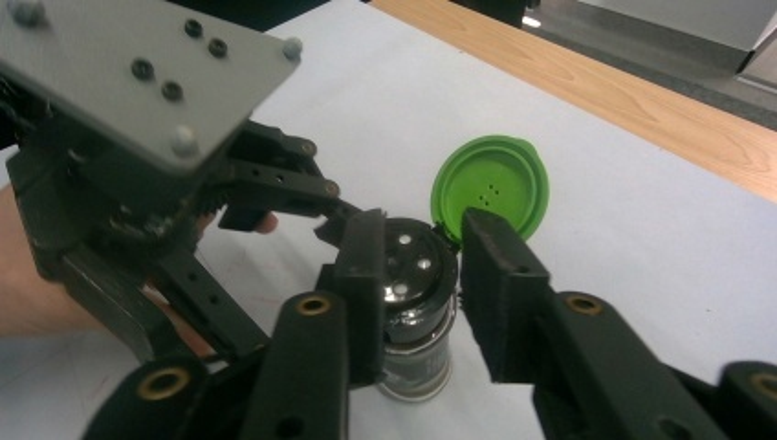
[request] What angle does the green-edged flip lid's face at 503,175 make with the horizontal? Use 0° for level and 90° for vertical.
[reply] 45°.
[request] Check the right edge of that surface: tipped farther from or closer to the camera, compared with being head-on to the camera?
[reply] Closer.
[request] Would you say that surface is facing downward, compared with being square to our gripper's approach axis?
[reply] No.
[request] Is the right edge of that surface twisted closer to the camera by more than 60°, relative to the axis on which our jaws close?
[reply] No.
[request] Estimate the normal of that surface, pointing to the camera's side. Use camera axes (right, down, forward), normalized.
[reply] [-0.57, 0.01, -0.82]
